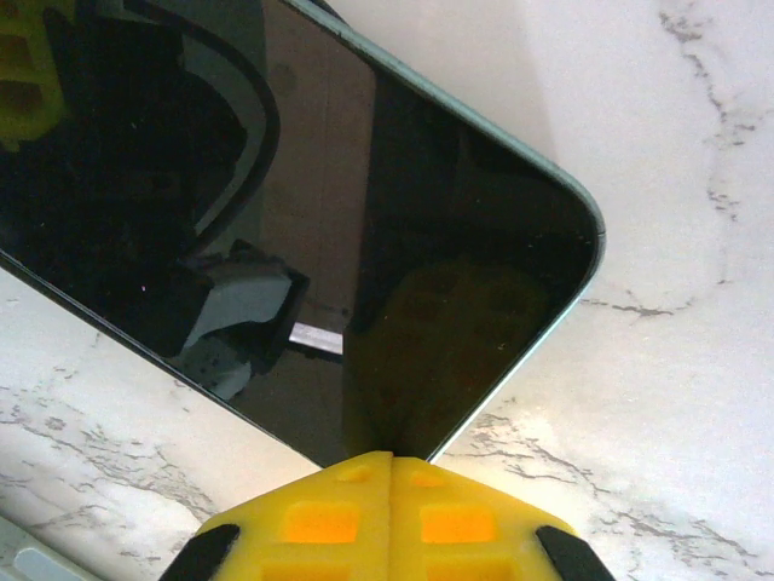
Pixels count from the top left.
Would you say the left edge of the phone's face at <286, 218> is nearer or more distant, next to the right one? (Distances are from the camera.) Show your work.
Normal (right, down, forward): (-0.13, 0.35, -0.93)
Result: More distant.

